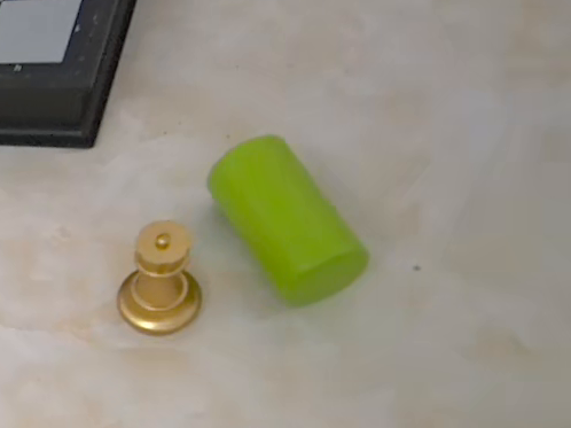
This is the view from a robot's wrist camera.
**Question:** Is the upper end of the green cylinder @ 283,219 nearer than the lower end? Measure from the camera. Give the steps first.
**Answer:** Ends: upper 235,147; lower 333,294
Axis, lower to upper (right, down, forward): [-0.48, -0.78, 0.40]
Result: No.

